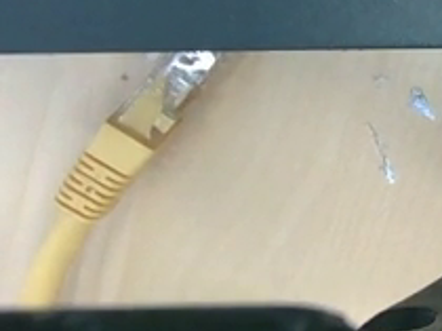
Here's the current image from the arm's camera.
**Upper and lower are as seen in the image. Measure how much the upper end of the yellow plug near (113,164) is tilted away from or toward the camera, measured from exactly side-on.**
46 degrees toward

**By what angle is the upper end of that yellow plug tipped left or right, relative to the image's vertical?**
35 degrees right

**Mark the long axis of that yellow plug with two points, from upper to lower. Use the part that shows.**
(197,42) and (17,303)

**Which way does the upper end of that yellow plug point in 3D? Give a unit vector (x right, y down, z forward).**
x=0.41, y=-0.62, z=-0.67

